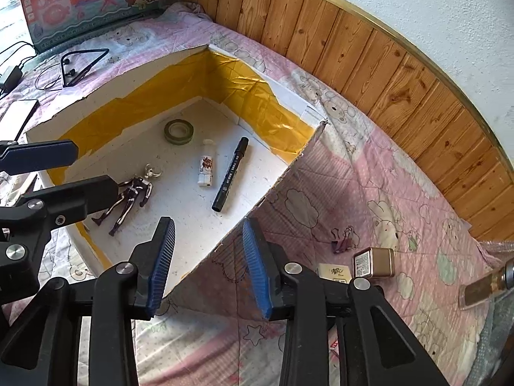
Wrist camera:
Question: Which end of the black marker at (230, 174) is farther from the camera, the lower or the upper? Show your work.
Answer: Ends: lower (215, 211); upper (245, 136)
Axis, upper to lower (right, down, forward): x=-0.26, y=0.82, z=-0.51
Result: Upper

